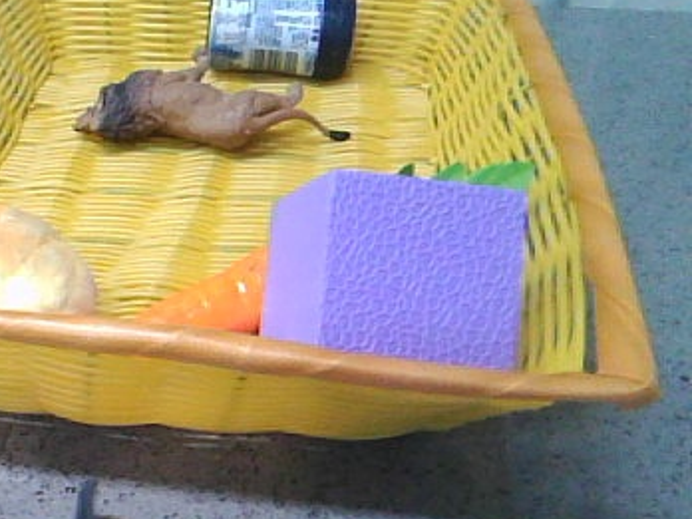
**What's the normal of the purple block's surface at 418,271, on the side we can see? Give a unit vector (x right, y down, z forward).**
[0.27, -0.16, -0.95]

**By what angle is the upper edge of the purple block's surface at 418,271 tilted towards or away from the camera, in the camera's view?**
9 deg away.

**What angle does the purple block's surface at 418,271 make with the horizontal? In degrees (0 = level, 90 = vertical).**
48 deg.

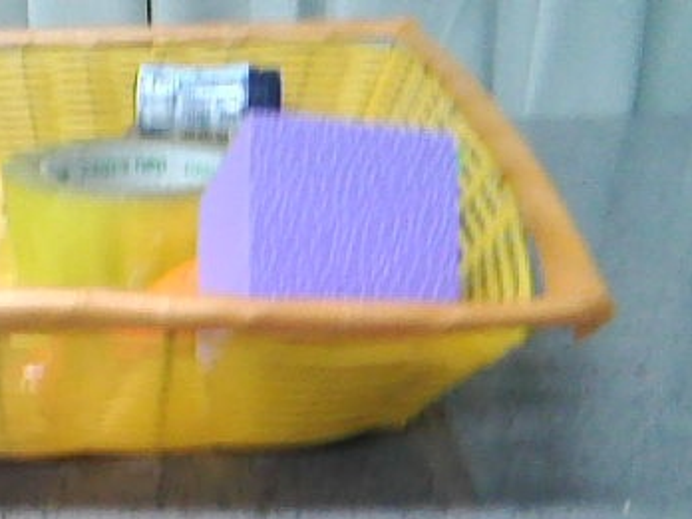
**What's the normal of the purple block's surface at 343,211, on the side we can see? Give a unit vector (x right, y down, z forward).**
[0.29, -0.38, -0.88]

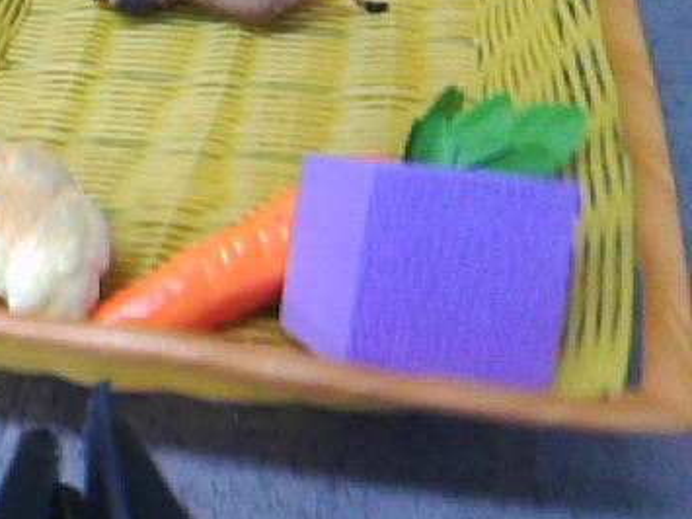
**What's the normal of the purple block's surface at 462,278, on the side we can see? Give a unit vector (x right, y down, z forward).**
[0.26, 0.12, -0.96]

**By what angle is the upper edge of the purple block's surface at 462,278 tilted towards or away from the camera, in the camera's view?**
8 deg towards.

